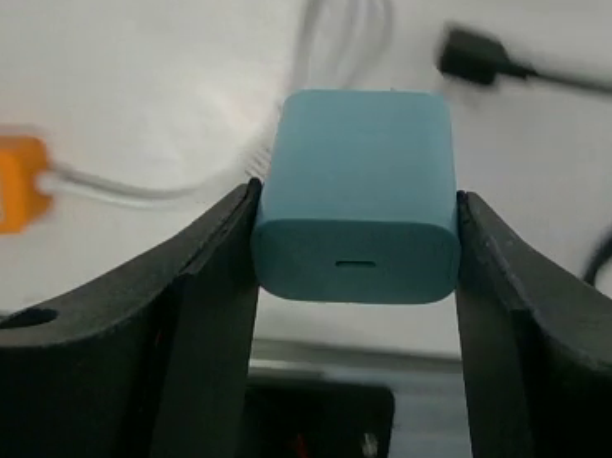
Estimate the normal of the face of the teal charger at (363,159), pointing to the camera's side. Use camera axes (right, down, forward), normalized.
[-0.06, -0.68, -0.73]
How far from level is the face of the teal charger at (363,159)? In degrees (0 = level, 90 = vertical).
66°
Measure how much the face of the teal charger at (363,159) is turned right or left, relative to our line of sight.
0°
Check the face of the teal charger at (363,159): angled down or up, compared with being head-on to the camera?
up
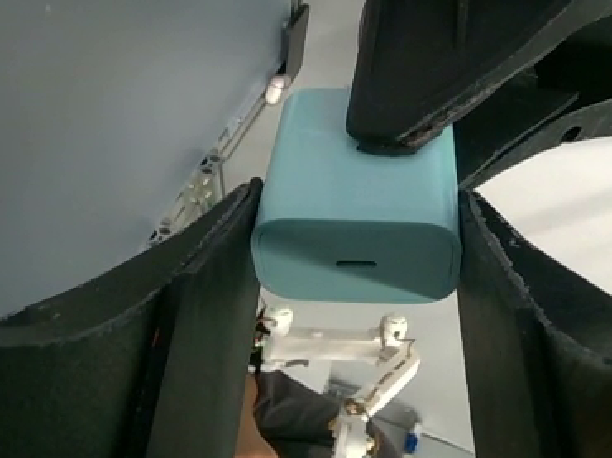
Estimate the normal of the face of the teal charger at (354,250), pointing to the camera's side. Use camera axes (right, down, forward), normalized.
[-0.12, 0.73, -0.67]
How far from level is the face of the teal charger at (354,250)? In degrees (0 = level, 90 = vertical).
75°
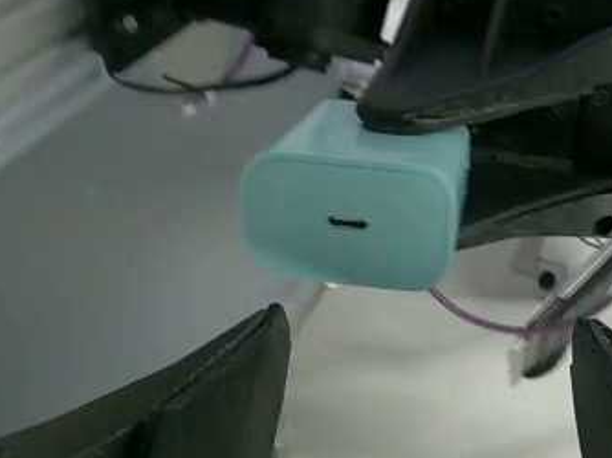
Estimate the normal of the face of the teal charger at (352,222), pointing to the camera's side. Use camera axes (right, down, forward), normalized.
[-0.23, 0.43, -0.87]
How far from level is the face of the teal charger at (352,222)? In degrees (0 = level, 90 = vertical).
76°
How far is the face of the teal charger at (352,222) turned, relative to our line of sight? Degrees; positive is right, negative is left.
-11
